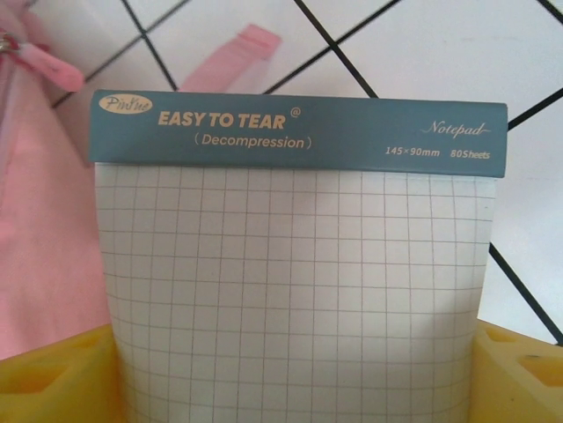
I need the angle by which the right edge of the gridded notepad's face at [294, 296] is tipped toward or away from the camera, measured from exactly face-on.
0°.
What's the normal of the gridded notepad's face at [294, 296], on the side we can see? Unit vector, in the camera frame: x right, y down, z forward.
(-0.04, -0.03, -1.00)
